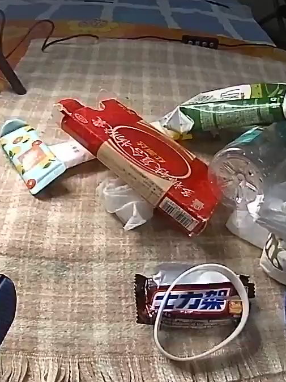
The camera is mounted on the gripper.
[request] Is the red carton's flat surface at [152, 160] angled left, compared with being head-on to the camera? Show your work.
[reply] Normal (right, down, forward): [0.46, -0.66, -0.60]
Result: Nope
